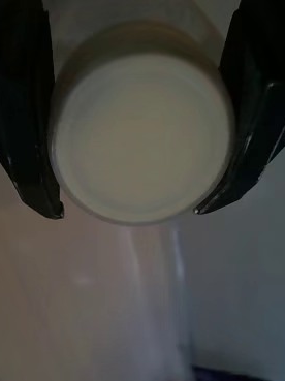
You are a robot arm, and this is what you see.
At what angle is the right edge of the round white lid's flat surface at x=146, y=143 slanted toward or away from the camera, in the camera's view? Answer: away from the camera by 10 degrees
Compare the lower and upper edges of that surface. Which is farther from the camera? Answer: the lower edge
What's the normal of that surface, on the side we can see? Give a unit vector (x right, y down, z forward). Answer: x=0.15, y=0.46, z=-0.87
